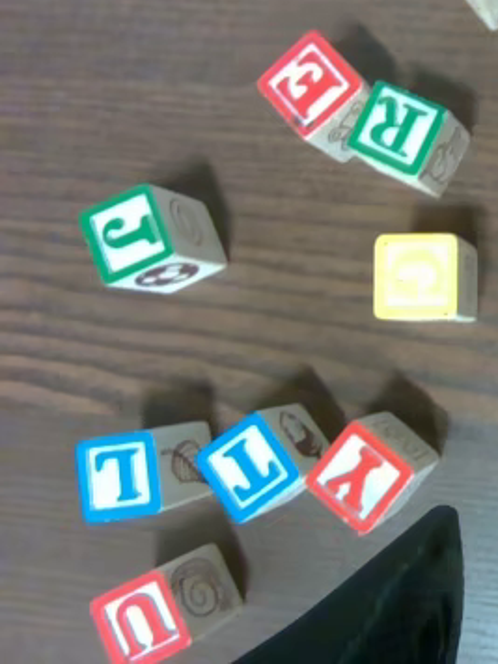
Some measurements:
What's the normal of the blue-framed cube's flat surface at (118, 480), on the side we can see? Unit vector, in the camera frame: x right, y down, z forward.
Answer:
(-0.56, -0.03, -0.83)
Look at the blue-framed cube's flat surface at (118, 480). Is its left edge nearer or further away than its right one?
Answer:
further away
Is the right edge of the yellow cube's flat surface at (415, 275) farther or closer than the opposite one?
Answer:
closer
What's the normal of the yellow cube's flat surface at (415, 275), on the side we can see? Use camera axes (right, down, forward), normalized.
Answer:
(-0.56, -0.01, -0.83)
